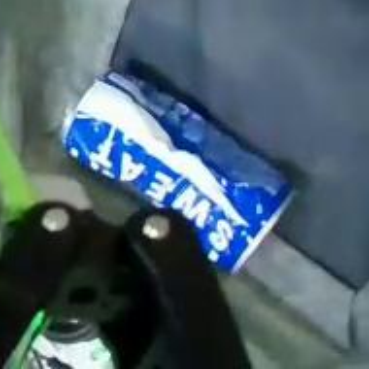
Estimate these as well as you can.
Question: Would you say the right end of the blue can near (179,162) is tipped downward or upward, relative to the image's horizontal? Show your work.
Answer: Ends: right (273,225); left (83,98)
Result: Downward.

